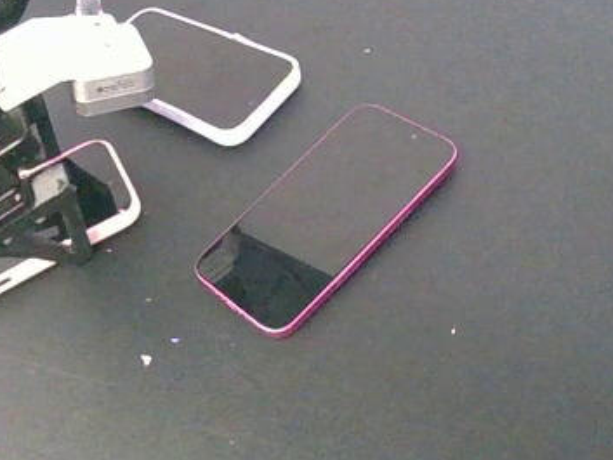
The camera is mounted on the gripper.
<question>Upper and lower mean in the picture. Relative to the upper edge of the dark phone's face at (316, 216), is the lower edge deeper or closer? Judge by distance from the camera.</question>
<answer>Closer.</answer>
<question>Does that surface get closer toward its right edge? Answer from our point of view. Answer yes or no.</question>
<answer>Yes.</answer>
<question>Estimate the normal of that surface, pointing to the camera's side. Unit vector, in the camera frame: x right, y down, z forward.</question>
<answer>(-0.16, -0.57, -0.80)</answer>
